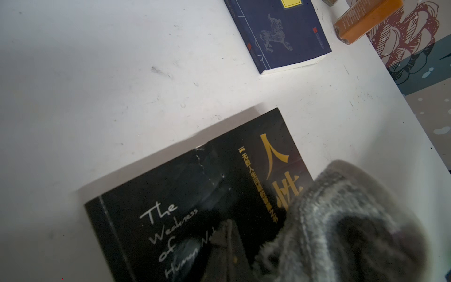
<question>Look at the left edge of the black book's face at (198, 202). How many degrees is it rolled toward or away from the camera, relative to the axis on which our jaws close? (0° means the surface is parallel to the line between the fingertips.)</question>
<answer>toward by 22°</answer>
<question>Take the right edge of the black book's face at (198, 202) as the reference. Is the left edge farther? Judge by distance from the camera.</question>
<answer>no</answer>
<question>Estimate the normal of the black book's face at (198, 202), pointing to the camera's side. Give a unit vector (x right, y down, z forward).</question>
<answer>x=0.38, y=-0.26, z=-0.89</answer>
